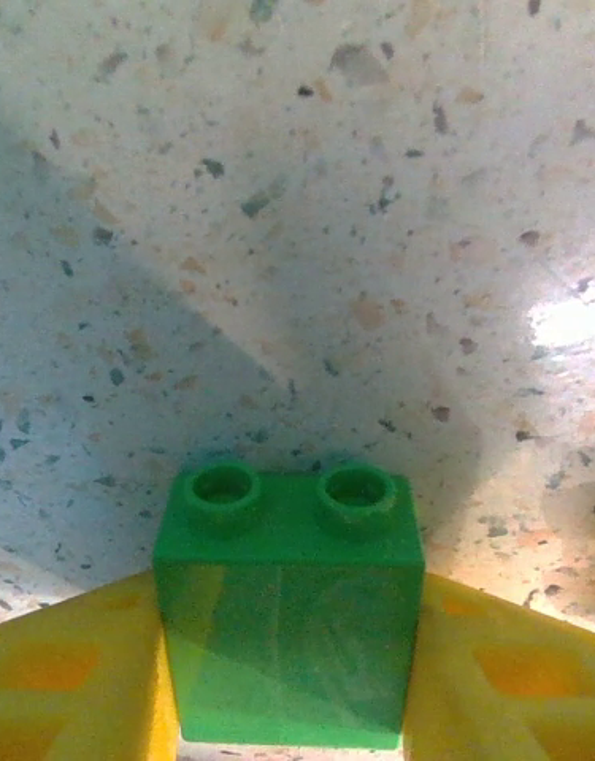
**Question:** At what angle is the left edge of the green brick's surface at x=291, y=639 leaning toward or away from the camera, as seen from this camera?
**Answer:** Away from the camera by 1°.

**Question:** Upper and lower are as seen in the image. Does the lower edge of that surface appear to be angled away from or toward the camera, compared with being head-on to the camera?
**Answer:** Away from the camera.

